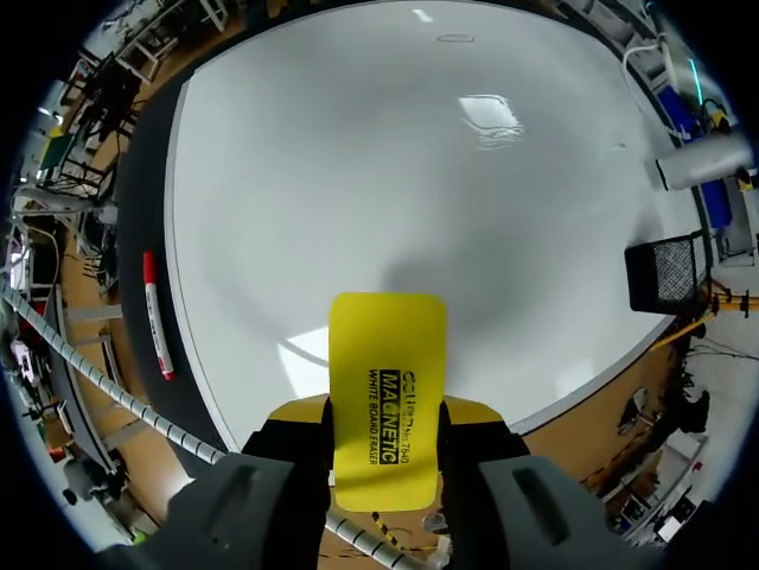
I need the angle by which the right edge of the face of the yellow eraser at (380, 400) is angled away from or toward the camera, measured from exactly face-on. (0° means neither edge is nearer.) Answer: away from the camera by 1°
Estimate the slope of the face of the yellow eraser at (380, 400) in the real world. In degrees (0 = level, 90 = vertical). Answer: 10°
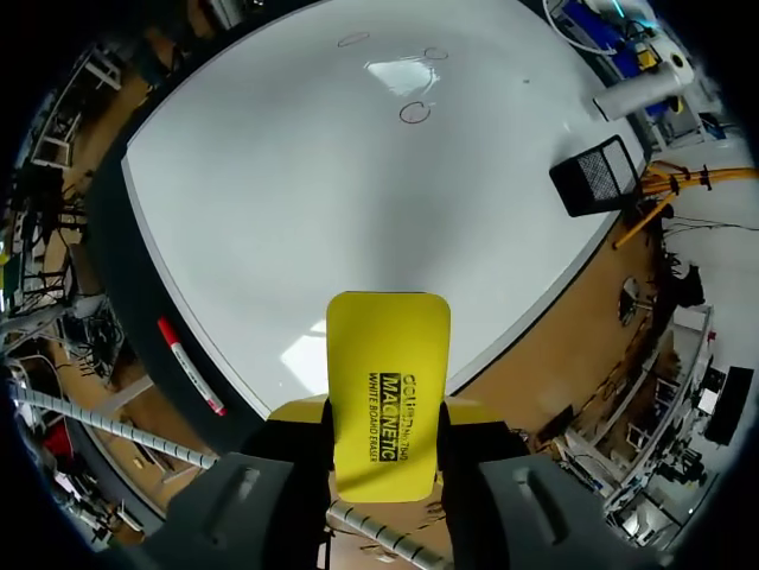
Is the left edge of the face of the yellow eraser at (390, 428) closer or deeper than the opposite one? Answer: closer
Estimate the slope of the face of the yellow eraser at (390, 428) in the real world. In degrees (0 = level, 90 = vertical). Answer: 8°
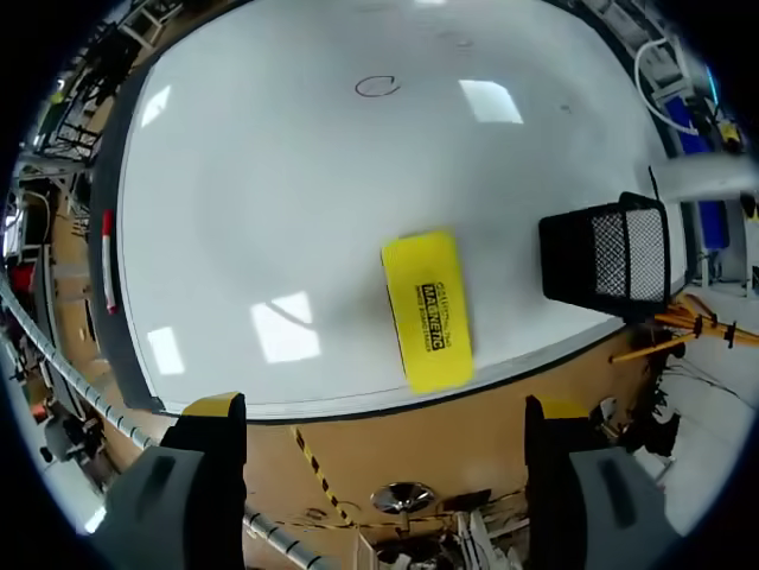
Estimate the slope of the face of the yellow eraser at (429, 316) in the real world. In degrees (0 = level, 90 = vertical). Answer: 2°
